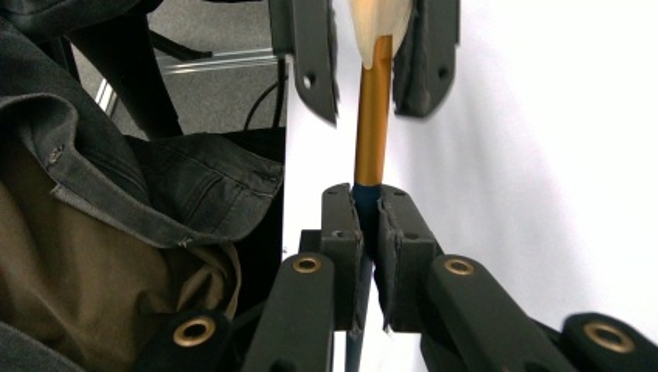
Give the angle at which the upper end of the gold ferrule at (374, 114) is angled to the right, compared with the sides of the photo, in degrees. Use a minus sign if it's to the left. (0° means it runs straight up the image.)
6
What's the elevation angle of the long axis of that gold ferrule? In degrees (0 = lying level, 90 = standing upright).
50 degrees
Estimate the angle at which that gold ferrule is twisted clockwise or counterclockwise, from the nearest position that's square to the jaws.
2 degrees CW
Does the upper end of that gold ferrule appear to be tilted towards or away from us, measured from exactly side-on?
towards
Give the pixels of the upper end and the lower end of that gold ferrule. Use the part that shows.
(382, 35) and (367, 185)
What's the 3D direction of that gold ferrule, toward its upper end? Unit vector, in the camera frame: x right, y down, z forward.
x=0.05, y=-0.92, z=-0.40
